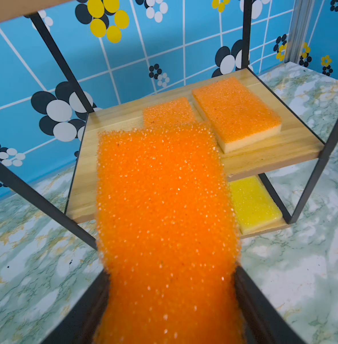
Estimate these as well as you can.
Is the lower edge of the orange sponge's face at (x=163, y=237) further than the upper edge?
no

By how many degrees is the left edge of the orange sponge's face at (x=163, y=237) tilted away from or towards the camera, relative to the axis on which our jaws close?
1 deg towards the camera

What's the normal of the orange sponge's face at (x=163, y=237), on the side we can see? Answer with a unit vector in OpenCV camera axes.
(0.01, -0.45, -0.89)

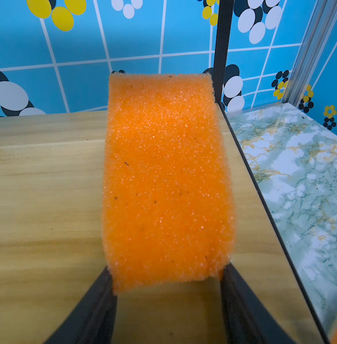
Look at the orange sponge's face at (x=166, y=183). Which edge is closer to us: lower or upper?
the lower edge

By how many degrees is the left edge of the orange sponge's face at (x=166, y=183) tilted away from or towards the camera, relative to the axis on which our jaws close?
5 deg towards the camera

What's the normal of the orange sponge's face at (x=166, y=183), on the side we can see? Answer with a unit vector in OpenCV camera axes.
(0.09, -0.37, -0.92)

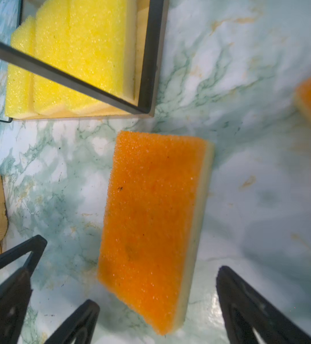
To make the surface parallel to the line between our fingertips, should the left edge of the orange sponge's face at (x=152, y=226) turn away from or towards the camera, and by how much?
turn it 42 deg towards the camera

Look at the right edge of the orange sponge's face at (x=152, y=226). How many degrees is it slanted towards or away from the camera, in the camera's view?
33 deg towards the camera

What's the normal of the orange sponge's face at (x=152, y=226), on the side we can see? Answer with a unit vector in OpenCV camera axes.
(-0.52, -0.03, -0.85)

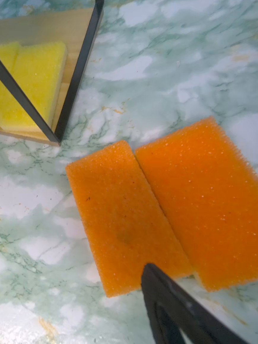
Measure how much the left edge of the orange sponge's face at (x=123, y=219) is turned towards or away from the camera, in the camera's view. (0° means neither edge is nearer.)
2 deg away from the camera

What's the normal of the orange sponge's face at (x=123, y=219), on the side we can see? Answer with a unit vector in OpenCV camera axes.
(-0.01, -0.29, -0.96)

